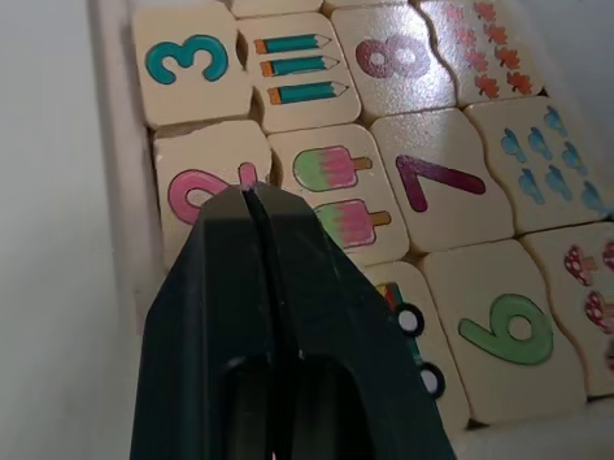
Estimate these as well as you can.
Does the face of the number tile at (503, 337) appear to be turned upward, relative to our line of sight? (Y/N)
Y

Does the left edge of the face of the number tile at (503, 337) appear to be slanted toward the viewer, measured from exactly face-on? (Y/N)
Y

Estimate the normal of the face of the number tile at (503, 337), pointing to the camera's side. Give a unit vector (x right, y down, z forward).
[0.29, -0.26, -0.92]

